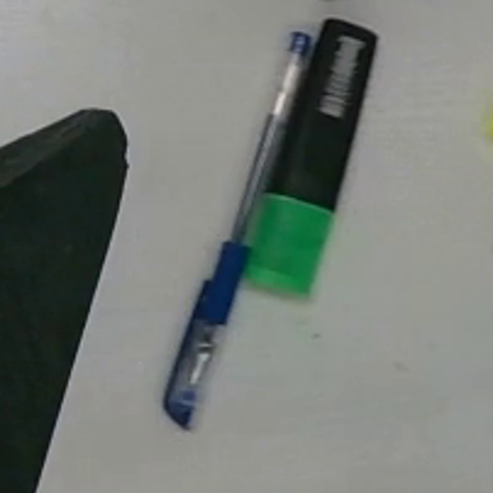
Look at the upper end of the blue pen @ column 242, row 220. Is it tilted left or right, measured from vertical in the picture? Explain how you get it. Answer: Ends: upper column 305, row 34; lower column 174, row 424
Result: Right
